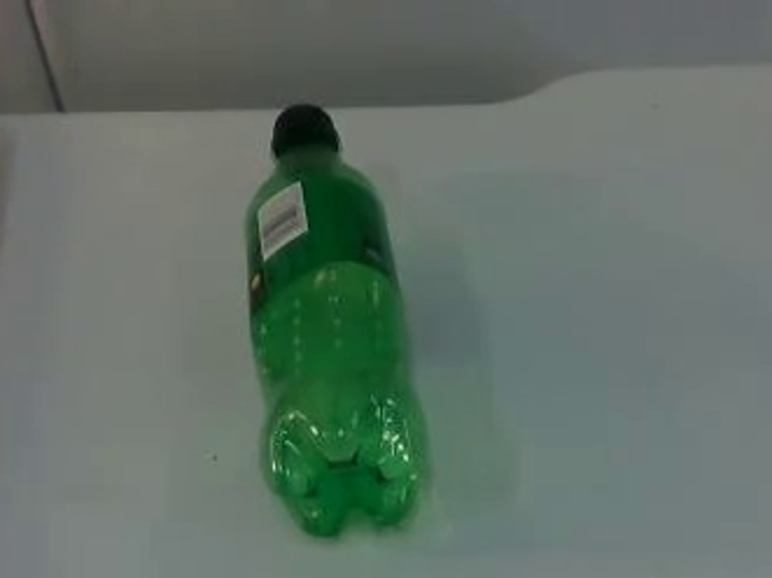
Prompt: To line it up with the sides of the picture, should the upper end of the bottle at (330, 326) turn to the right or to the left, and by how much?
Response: turn it 6 degrees right

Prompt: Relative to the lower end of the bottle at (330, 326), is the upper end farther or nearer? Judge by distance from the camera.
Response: farther

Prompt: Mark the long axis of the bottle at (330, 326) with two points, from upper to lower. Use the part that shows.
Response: (305, 104) and (353, 532)

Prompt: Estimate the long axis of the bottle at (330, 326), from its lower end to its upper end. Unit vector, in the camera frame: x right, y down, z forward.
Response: [-0.10, -0.69, 0.72]

